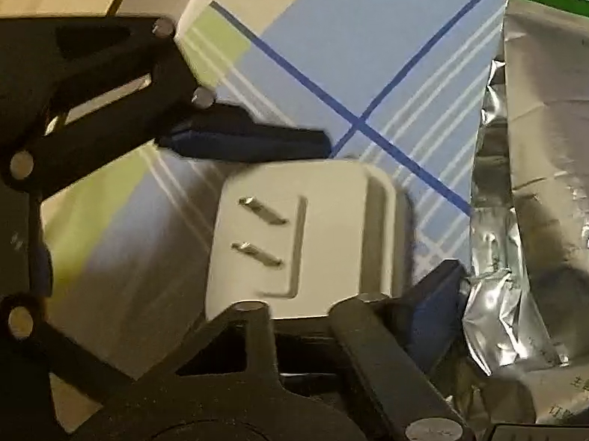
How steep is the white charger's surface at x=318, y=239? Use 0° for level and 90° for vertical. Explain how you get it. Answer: Normal (right, down, forward): (-0.41, -0.30, -0.86)
Up: (-0.50, -0.30, -0.81)
Result: 6 degrees
